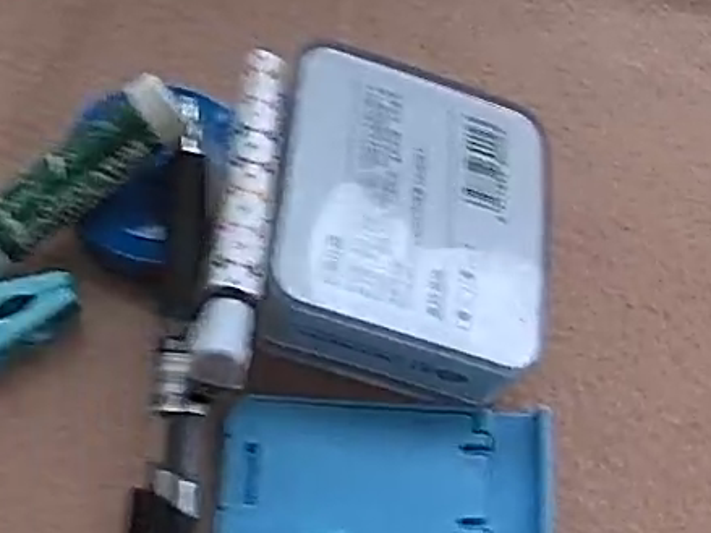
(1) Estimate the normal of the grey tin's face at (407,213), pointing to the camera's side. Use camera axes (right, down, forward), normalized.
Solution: (0.36, -0.40, -0.84)
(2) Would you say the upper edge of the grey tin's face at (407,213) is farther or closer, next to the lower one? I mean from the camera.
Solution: farther
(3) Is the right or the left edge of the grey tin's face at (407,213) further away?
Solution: right
